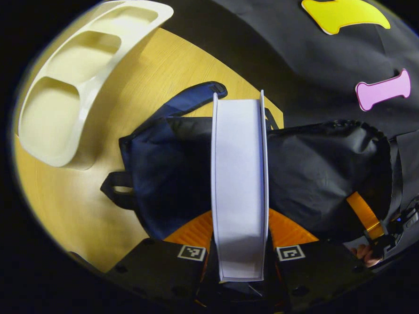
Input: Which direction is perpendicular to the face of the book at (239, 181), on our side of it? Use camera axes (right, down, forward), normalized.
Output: (-0.24, -0.11, -0.97)
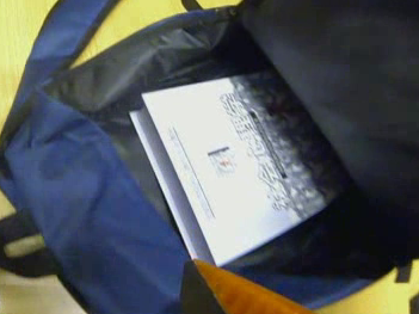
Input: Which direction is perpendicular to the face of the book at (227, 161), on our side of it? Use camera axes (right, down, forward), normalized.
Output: (0.46, -0.23, -0.86)
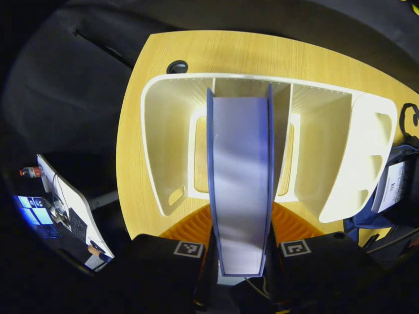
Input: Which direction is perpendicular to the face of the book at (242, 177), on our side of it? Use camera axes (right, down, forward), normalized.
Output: (-0.20, 0.14, -0.97)
